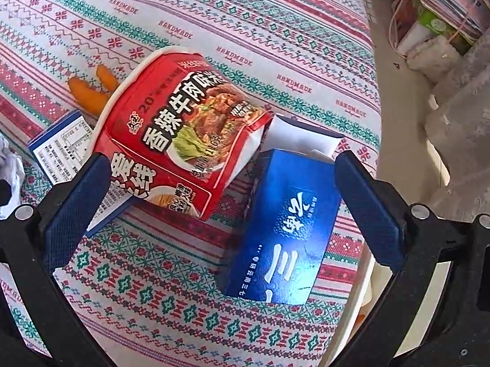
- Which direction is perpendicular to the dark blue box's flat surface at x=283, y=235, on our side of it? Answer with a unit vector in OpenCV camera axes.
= x=0.05, y=-0.01, z=-1.00
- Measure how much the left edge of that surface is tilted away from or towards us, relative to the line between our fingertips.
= 1° away
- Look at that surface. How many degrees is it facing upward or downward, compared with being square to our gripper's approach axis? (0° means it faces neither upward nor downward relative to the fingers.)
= 37° up
